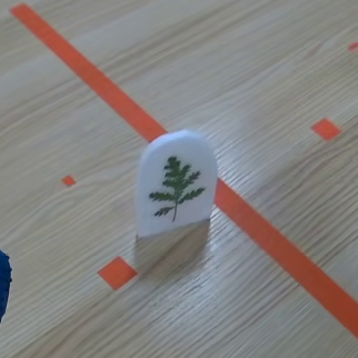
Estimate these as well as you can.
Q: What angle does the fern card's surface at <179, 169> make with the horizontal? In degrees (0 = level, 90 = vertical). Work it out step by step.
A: Normal (right, down, forward): x=0.31, y=0.72, z=-0.62
Up: x=0.03, y=-0.62, z=-0.78
Result: 87 degrees
